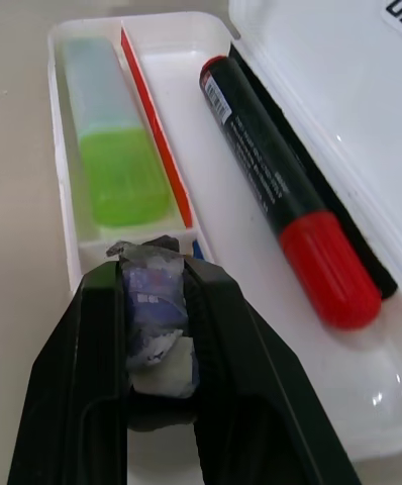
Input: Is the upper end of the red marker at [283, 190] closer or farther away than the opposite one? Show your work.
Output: Ends: upper [208, 61]; lower [362, 327]
Axis, lower to upper (right, down, forward): [-0.31, -0.81, 0.50]
Result: Farther away.
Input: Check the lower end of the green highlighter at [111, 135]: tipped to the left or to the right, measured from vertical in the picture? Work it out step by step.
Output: Ends: lower [140, 225]; upper [79, 36]
Result: Right.
